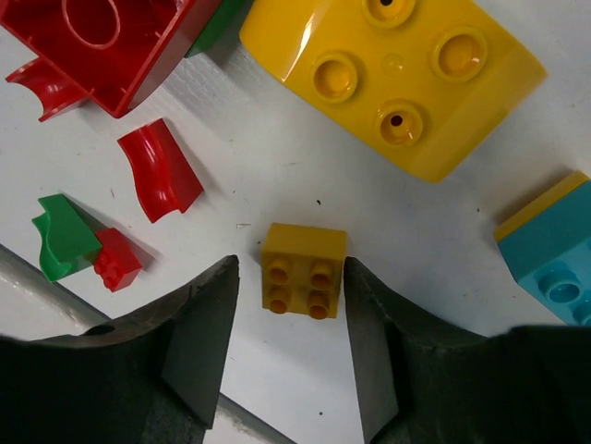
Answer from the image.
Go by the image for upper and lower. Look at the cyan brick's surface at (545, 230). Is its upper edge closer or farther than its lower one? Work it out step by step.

Normal (right, down, forward): (-0.77, -0.60, -0.19)
Result: Farther

